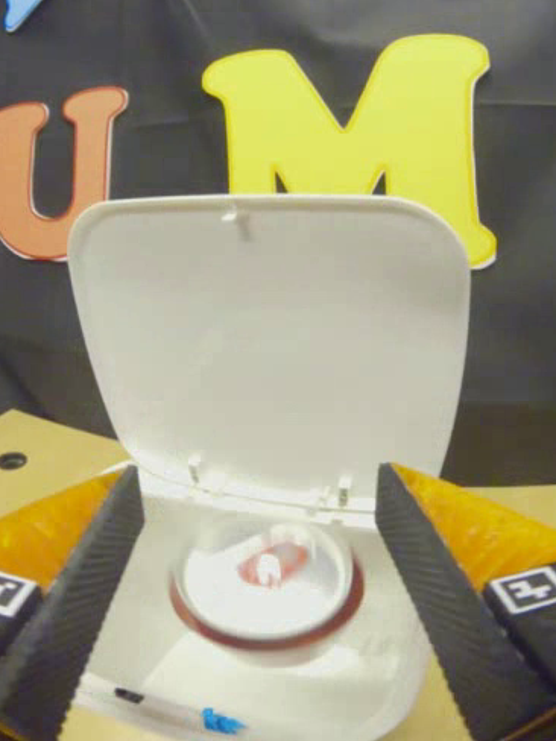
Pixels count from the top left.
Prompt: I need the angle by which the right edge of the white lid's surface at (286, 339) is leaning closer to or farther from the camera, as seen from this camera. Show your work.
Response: Normal (right, down, forward): [-0.29, 0.52, -0.81]
Result: 18° closer

